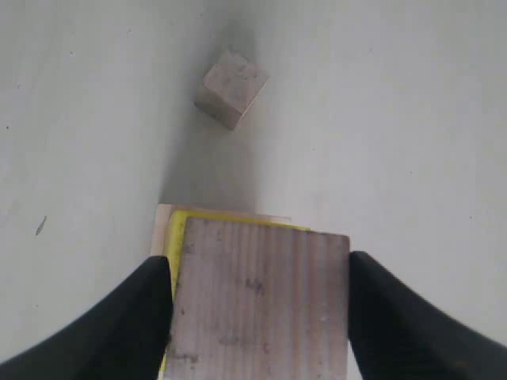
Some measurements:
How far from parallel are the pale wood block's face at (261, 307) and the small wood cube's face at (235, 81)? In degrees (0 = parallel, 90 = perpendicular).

8 deg.

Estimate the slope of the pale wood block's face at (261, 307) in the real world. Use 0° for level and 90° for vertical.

10 deg.

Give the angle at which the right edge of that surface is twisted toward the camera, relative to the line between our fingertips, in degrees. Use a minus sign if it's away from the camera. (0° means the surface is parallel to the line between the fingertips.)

-3

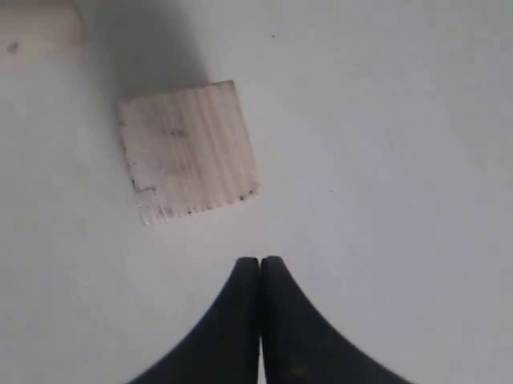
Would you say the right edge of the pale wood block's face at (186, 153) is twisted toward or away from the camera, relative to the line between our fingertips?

Away.

